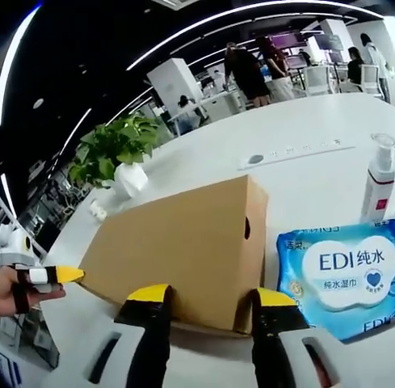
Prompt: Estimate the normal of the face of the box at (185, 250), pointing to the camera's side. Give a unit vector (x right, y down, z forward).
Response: x=-0.48, y=-0.68, z=-0.56

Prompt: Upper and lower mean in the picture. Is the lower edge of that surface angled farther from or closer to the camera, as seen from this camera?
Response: closer

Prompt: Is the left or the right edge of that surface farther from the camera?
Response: left

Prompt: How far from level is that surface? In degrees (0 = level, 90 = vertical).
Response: 5 degrees

